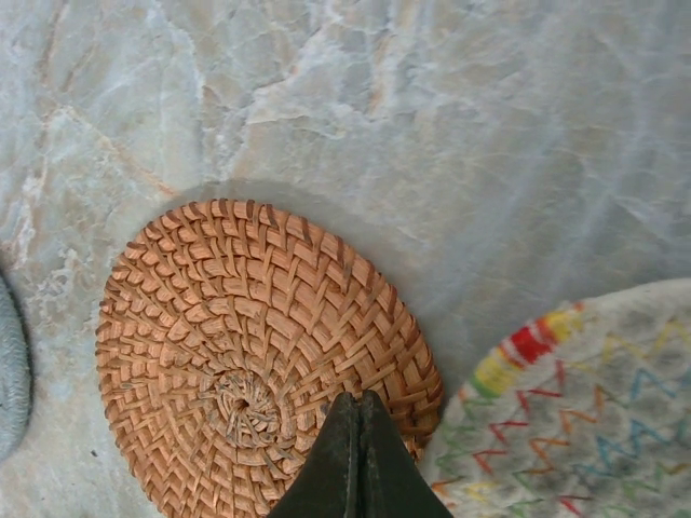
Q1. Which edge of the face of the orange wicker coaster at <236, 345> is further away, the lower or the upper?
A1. The lower edge

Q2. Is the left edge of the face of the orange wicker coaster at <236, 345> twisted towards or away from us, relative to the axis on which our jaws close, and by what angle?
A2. 21 degrees away from us

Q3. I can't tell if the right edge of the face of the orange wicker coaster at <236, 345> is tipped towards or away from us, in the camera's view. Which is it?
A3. Towards us

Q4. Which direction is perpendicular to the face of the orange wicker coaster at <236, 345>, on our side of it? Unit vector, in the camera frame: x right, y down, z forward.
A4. (-0.38, 0.11, -0.92)

